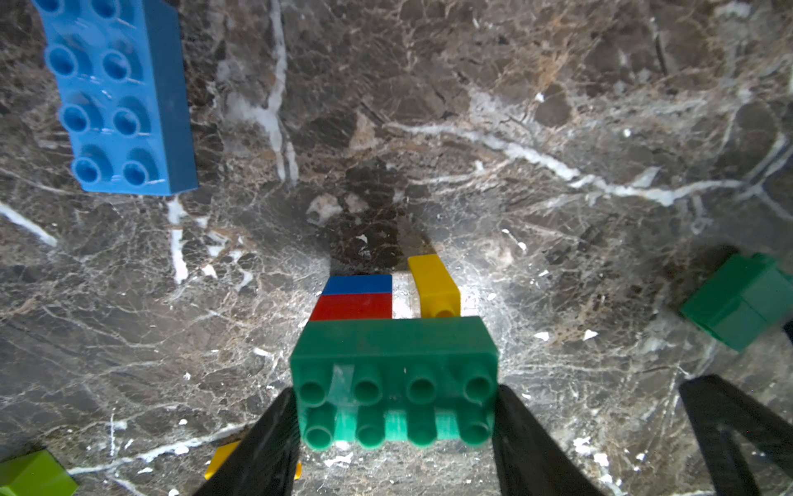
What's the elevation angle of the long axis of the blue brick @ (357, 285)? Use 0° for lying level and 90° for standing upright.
5 degrees.
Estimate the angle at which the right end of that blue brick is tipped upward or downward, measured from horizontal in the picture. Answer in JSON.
{"direction": "up", "degrees": 2}
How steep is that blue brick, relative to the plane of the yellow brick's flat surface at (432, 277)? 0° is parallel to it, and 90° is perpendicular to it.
1 degree.
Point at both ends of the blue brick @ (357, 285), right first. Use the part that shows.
(392, 284) and (322, 286)
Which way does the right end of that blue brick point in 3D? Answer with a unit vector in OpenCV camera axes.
(1.00, -0.03, -0.01)
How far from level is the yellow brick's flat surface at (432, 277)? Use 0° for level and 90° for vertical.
86 degrees.
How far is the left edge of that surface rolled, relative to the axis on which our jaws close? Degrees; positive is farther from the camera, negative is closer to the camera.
2
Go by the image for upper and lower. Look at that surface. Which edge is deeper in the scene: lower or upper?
Upper.
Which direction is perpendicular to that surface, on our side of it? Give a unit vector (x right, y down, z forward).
(-0.02, -0.92, -0.39)
